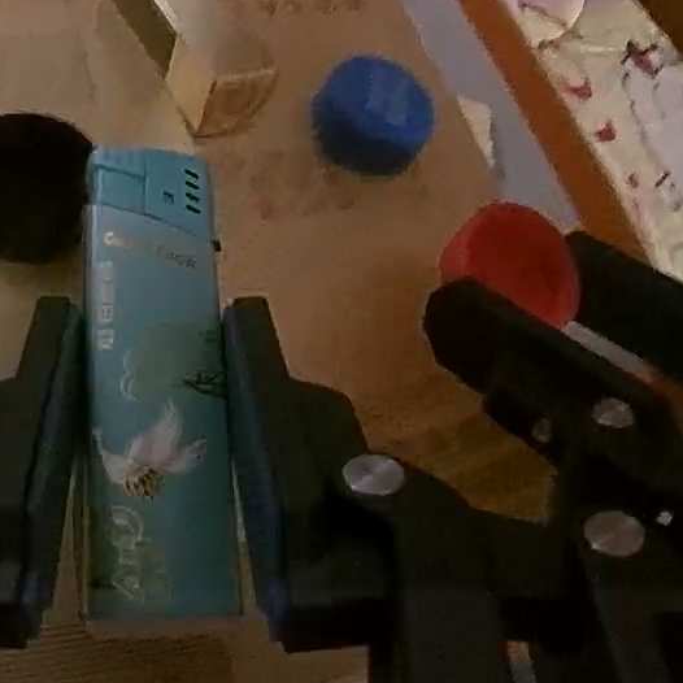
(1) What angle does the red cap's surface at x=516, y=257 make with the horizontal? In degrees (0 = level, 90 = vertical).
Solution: 20°.
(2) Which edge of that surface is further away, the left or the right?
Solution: Right.
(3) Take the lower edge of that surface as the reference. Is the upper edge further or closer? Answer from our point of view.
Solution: Further.
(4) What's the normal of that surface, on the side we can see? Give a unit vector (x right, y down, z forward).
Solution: x=0.36, y=-0.08, z=-0.93
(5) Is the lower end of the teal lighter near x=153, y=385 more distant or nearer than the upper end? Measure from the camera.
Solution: Nearer.
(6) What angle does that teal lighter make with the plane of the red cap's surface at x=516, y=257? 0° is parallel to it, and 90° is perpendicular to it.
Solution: 18°.
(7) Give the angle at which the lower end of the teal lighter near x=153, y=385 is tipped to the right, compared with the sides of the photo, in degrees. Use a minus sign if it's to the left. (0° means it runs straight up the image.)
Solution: 3
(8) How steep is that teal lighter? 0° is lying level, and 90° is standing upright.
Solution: 1°.
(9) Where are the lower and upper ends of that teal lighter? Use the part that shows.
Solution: x=166, y=622 and x=141, y=147
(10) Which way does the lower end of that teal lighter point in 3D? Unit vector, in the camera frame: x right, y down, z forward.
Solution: x=0.16, y=0.92, z=-0.36
